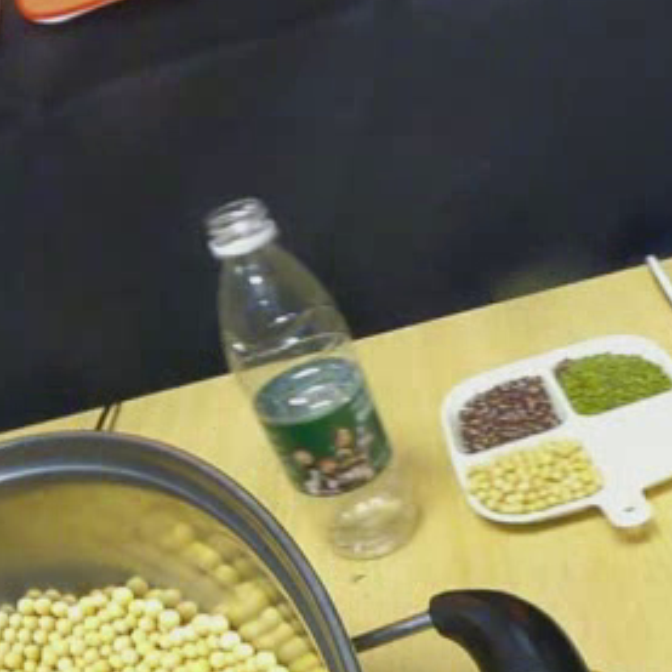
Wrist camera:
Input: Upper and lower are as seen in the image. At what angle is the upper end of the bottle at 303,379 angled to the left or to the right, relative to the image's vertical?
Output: 24° to the left
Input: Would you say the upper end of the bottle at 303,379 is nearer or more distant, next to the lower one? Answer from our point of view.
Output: nearer
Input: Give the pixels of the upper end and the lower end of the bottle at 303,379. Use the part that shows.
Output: 229,203 and 384,553
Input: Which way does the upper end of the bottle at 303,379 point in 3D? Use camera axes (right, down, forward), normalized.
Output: x=-0.32, y=-0.89, z=-0.31
